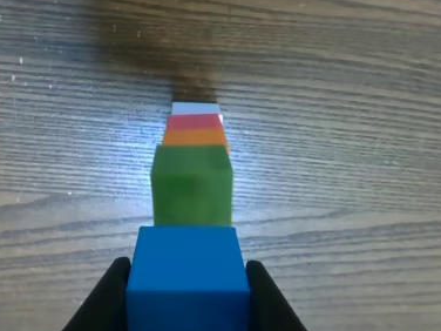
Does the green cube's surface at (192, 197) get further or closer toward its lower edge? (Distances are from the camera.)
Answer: further
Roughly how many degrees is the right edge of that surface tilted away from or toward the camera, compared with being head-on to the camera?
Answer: away by 5°
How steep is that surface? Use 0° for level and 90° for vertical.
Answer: 7°
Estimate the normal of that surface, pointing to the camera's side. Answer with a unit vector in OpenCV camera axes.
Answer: (0.16, 0.25, -0.96)
